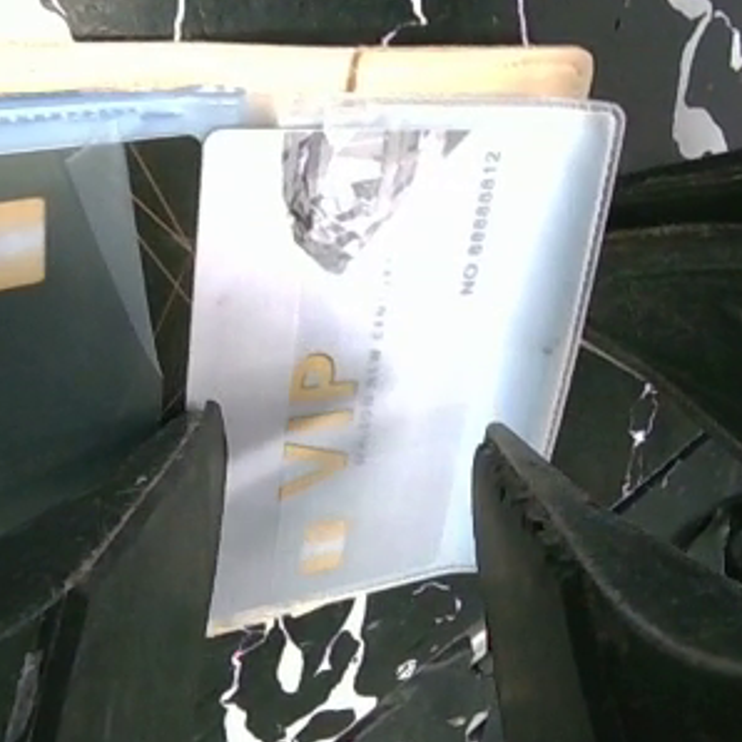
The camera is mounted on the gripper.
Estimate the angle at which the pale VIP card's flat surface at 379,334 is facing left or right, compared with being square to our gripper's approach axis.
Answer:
32° right
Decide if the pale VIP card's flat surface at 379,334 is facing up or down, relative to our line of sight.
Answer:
down
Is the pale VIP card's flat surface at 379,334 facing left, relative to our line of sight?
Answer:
no
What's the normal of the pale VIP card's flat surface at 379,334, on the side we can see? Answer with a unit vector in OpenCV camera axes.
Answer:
(0.51, 0.46, -0.72)
